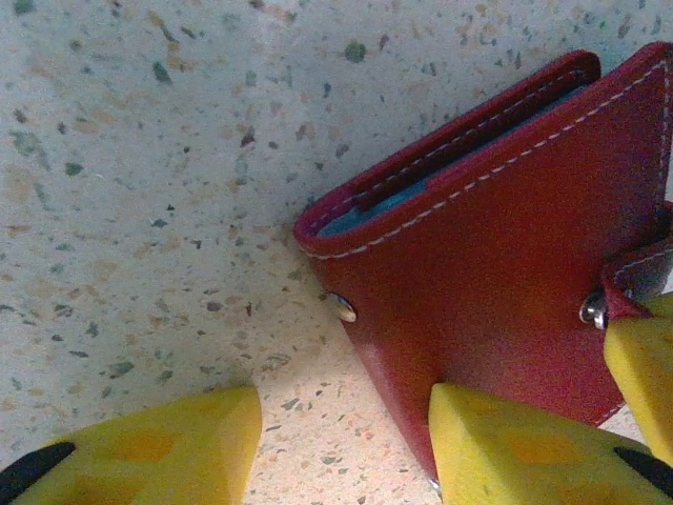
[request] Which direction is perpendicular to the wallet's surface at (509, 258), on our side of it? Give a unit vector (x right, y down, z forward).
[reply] (0.36, 0.41, -0.84)
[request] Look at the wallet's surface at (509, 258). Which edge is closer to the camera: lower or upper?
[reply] Upper.
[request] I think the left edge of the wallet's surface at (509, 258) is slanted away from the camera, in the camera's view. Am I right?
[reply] No.
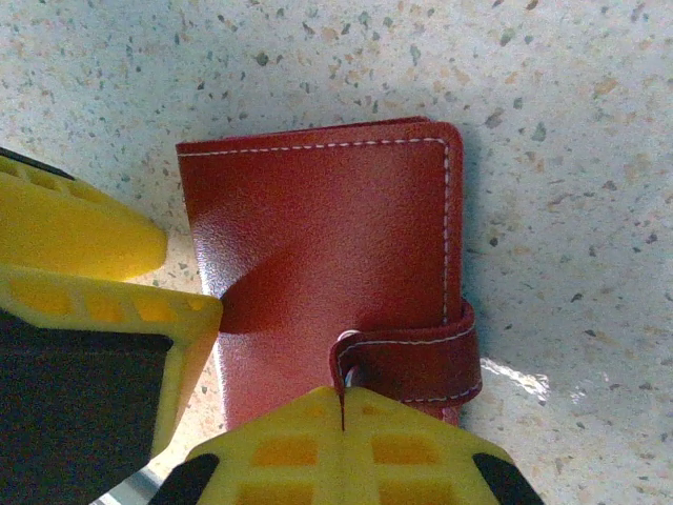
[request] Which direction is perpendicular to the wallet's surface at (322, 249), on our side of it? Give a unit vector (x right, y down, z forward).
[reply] (-0.40, 0.27, -0.88)
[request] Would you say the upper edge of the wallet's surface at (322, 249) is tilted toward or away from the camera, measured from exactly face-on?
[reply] Toward.
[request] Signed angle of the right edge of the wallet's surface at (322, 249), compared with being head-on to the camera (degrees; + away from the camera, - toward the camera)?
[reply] -26
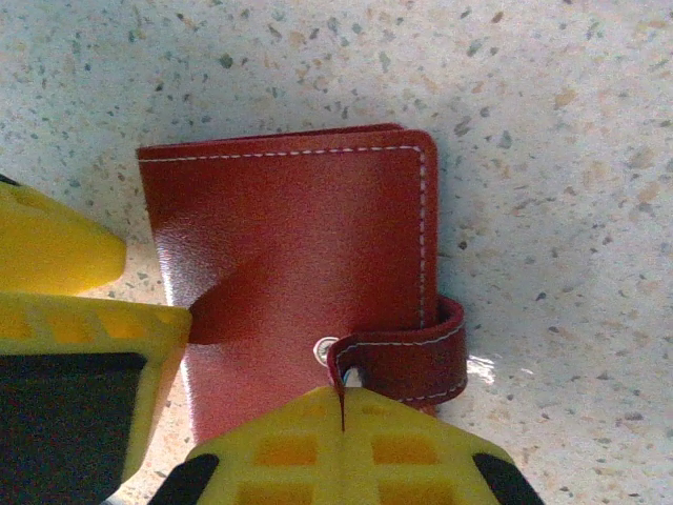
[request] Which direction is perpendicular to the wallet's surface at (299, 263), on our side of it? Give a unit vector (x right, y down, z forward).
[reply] (-0.27, 0.29, -0.92)
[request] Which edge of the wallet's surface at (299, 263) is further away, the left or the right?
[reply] Left.
